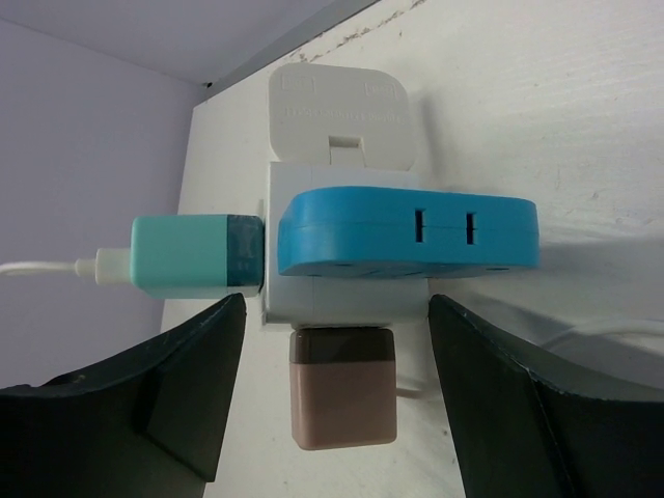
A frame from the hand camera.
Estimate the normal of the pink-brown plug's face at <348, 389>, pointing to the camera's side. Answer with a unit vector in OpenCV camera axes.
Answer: (0.12, -0.15, -0.98)
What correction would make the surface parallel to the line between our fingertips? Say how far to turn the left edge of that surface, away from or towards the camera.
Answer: Turn it 8 deg away from the camera.
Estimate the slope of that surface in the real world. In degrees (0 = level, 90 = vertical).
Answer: 65 deg.
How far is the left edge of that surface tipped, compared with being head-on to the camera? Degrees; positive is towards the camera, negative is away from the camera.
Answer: 9
